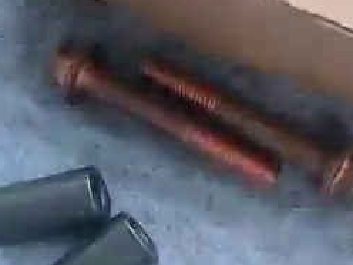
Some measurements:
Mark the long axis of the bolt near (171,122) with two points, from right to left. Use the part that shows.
(279,177) and (54,62)
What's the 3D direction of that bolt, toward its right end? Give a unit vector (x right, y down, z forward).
[0.83, 0.42, -0.36]
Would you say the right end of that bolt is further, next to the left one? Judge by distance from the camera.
No
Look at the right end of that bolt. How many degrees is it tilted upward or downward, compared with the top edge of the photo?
27 deg down
